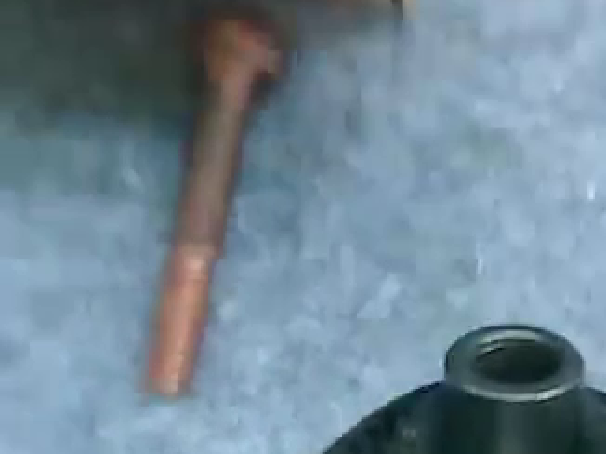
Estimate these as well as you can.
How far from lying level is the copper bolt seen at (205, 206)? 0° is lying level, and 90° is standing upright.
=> 2°
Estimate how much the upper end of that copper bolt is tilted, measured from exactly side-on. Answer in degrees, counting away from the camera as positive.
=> -7
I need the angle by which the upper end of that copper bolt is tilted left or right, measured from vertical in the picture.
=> right by 12°
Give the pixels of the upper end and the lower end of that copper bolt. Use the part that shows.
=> (245, 20) and (164, 395)
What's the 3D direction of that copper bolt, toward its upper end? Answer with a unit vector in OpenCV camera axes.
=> (0.21, -0.97, -0.12)
